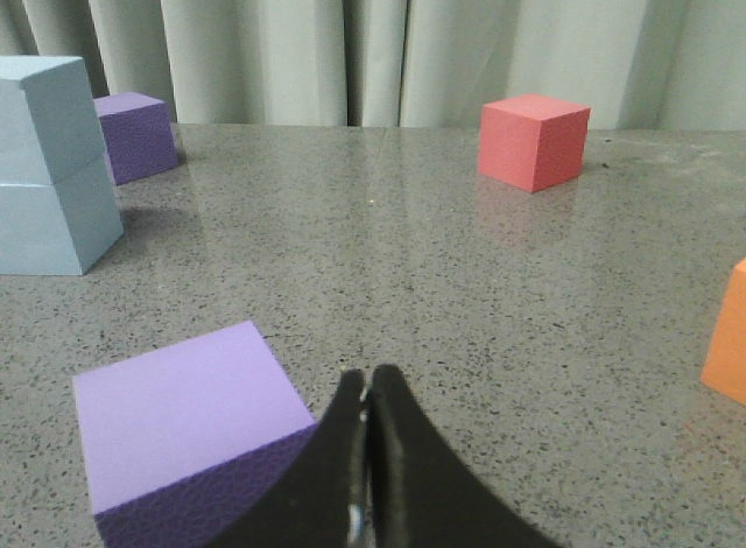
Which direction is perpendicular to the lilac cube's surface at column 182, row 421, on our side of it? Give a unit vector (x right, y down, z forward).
[-0.01, -0.86, -0.52]
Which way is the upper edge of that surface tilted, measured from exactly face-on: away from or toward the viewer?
Away from the viewer
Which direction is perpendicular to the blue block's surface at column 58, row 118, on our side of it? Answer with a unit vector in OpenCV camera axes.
[0.99, 0.07, -0.09]
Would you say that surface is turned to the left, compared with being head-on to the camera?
No
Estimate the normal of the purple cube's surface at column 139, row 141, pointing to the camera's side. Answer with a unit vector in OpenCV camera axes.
[0.74, 0.32, -0.59]
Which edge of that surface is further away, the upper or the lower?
The lower edge
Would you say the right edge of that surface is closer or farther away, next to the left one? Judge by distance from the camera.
Farther away
